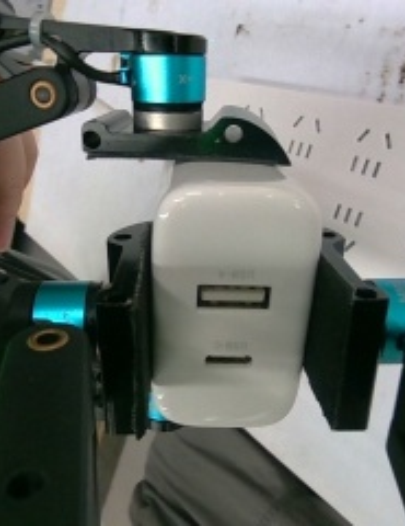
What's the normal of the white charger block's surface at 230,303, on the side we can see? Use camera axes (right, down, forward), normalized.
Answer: (0.03, 0.33, -0.94)
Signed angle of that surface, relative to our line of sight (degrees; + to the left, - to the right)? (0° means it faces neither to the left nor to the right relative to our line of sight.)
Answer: -5
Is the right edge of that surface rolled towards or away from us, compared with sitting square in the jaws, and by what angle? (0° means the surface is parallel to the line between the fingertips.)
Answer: Towards by 2°
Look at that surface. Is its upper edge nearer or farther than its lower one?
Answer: Nearer
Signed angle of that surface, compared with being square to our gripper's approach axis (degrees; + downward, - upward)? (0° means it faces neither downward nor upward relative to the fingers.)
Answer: 2
